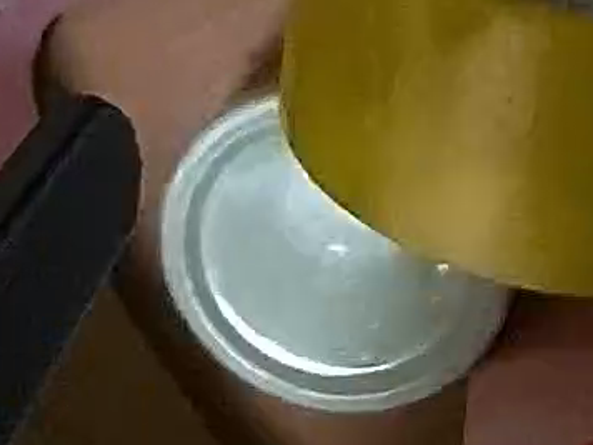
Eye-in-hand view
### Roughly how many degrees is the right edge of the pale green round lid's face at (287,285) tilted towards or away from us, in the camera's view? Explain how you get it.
Normal (right, down, forward): [-0.17, 0.27, -0.95]
Result: 11° towards us.

